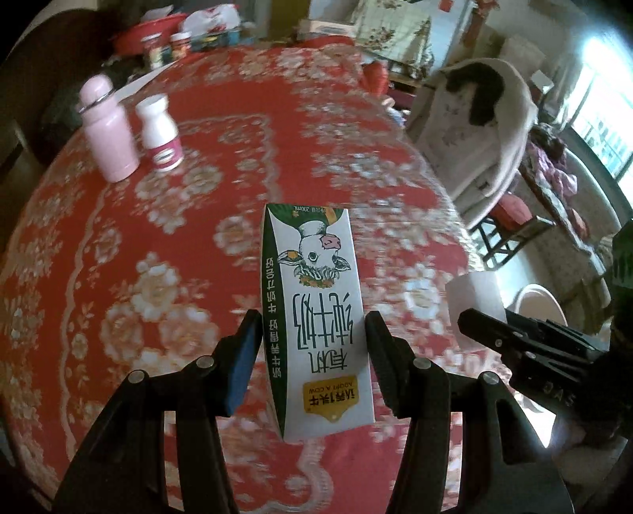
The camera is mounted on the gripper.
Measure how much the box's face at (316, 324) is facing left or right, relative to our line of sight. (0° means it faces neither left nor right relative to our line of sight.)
right by 14°
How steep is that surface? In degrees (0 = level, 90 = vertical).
11°
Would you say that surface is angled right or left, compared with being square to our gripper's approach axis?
right
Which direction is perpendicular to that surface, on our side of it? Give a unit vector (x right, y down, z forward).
x=0.25, y=-0.35, z=-0.90
